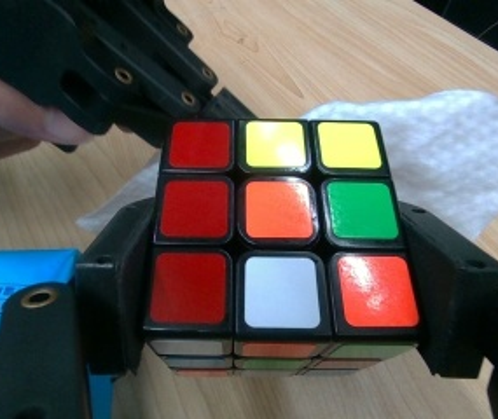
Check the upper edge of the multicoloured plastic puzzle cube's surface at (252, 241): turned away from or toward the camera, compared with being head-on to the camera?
away
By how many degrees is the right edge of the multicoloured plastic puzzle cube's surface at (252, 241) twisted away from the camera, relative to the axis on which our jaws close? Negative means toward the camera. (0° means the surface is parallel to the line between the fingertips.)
0
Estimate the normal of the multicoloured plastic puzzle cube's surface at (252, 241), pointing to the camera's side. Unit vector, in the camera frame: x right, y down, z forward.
x=0.05, y=-0.51, z=-0.86
